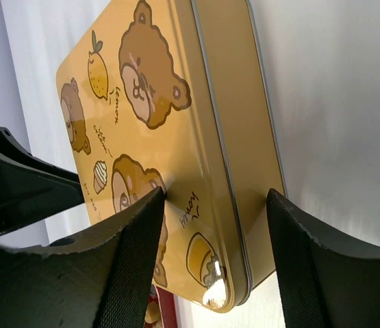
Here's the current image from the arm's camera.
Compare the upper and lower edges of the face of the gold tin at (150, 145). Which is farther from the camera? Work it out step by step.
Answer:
Normal (right, down, forward): [-0.75, 0.23, -0.62]
Result: Lower.
